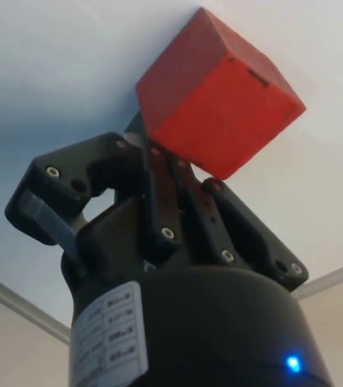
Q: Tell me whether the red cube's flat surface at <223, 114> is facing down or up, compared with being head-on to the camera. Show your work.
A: Normal (right, down, forward): [0.14, 0.63, -0.76]
Result: down
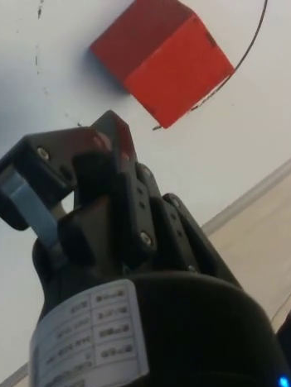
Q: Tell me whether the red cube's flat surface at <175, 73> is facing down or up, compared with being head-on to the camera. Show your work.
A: Normal (right, down, forward): [0.41, 0.63, -0.66]
Result: down
